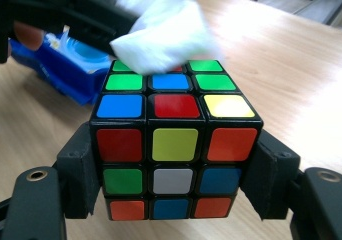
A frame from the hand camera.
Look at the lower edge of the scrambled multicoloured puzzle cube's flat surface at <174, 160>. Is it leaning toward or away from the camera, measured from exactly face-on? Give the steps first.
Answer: Normal (right, down, forward): x=0.12, y=0.53, z=-0.84
Result: Away.
